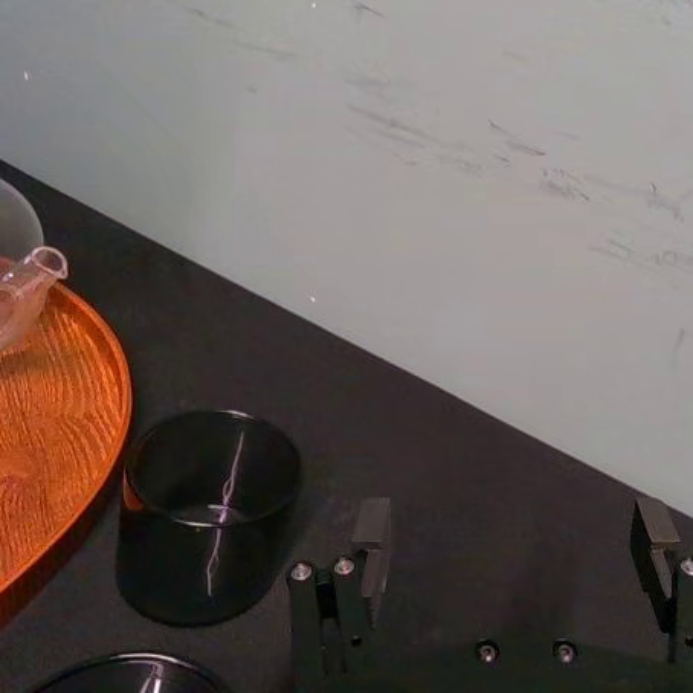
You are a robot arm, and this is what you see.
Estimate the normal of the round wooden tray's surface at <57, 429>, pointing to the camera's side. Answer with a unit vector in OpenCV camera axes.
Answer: [0.22, -0.82, -0.53]
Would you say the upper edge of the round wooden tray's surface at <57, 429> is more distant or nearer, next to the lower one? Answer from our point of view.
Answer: More distant.
